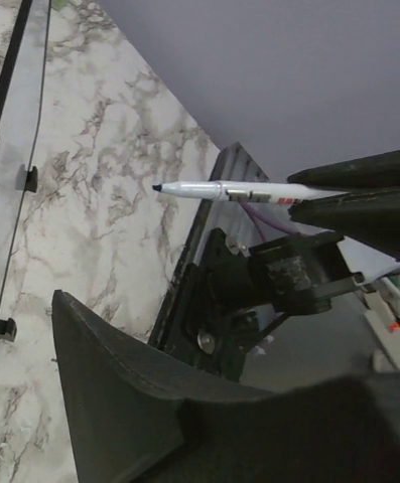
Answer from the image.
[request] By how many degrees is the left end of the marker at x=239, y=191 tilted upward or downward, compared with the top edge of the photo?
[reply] 2 degrees upward
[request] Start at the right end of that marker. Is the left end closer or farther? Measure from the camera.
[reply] closer
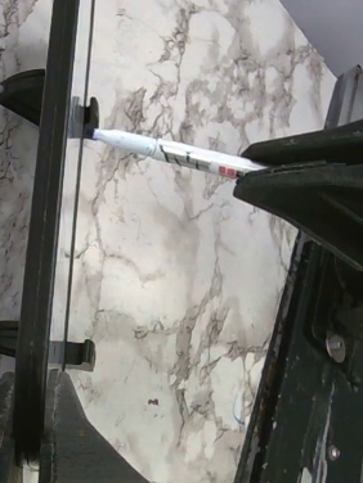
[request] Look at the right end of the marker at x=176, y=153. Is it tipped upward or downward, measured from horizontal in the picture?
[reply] downward
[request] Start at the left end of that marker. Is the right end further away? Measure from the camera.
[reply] yes
